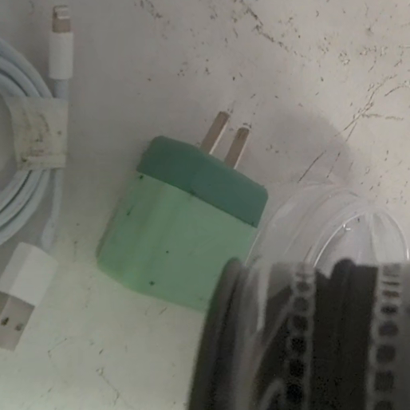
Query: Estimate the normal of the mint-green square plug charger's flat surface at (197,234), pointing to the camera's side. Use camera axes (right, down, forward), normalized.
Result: [0.57, 0.24, -0.79]
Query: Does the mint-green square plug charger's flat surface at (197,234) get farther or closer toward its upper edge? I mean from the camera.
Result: closer
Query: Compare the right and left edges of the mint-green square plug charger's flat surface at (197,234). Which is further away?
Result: right
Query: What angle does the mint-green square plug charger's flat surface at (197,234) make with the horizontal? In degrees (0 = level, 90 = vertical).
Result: 1°
